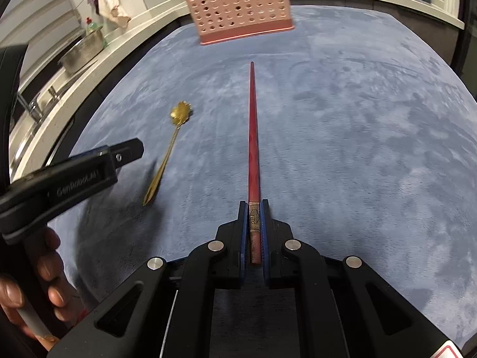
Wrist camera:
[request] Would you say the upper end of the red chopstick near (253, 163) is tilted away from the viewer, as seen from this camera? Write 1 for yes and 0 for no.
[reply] 1
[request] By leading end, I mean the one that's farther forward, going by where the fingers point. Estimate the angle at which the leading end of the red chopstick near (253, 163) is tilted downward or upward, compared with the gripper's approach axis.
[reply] 37 deg up.
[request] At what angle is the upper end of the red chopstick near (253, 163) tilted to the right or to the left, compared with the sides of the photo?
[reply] 1 deg left.
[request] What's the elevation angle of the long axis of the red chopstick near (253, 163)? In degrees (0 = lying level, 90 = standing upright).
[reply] 3 deg.
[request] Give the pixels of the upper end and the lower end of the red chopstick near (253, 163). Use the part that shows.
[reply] (252, 61) and (255, 264)
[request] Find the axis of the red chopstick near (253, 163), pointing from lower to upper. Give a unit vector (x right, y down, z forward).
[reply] [0.03, -0.85, 0.53]
